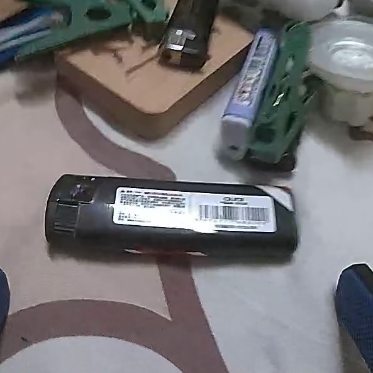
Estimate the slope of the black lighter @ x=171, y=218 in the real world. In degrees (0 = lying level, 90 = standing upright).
0 degrees
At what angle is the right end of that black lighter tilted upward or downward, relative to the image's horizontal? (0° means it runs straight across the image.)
downward by 4 degrees
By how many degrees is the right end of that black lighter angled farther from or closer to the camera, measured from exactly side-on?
farther from the camera by 4 degrees
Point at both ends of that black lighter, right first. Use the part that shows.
x=298, y=224 and x=45, y=208
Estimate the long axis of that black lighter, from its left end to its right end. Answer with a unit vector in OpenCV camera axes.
[0.99, 0.07, 0.09]
